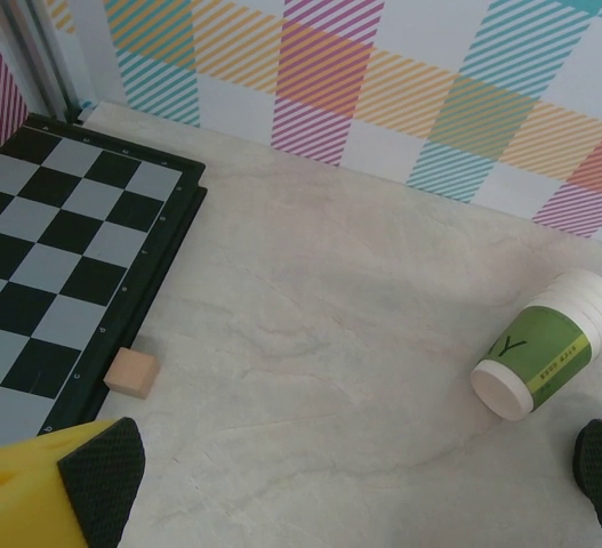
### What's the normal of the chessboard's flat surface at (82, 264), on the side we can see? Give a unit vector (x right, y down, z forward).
x=0.13, y=-0.50, z=-0.86

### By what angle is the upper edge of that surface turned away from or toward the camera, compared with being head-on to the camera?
Away from the camera by 32 deg.

